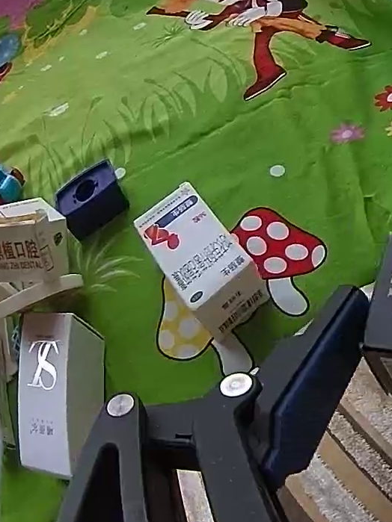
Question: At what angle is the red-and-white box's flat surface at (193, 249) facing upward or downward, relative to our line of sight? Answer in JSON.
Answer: {"direction": "up", "degrees": 32}

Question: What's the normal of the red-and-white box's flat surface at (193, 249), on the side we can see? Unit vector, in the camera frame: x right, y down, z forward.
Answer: (-0.31, -0.49, -0.82)

